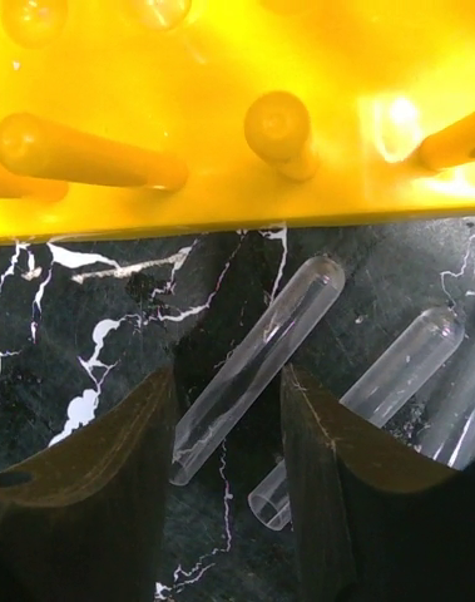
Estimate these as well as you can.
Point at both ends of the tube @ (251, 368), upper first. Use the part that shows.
(333, 261) and (166, 478)

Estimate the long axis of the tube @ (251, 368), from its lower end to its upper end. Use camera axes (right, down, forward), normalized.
[0.58, -0.78, -0.23]

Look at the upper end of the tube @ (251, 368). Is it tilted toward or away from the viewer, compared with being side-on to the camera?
Toward.

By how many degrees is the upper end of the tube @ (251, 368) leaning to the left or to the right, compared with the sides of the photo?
Right by 38 degrees.

